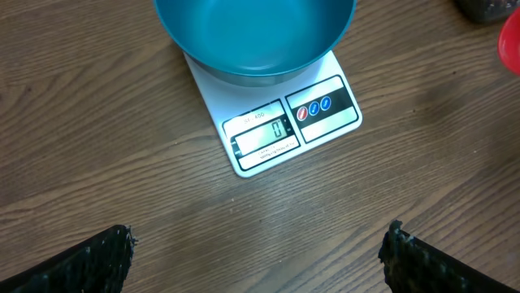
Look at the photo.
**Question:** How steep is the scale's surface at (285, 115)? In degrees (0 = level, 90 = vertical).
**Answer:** 7 degrees.

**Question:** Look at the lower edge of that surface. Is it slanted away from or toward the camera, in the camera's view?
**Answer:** Toward the camera.

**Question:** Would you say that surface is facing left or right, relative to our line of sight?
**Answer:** Right.

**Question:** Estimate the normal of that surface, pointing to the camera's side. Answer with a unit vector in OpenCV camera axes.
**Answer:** x=0.11, y=-0.07, z=-0.99

